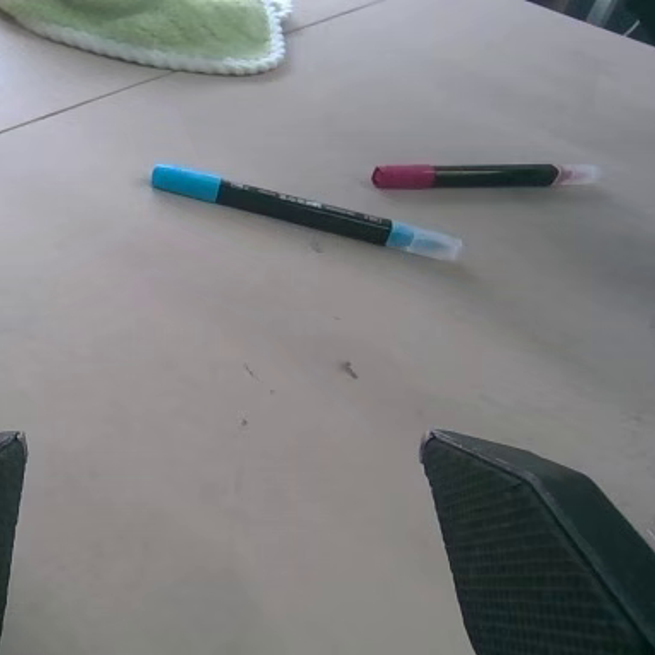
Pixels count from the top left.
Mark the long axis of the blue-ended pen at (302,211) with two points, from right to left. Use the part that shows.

(460,251) and (152,173)

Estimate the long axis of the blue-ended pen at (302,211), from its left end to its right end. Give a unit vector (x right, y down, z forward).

x=0.95, y=0.26, z=0.16

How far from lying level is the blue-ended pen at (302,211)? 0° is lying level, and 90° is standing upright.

0 degrees

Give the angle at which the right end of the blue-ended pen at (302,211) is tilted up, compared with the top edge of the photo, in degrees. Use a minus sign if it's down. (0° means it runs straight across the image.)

-14

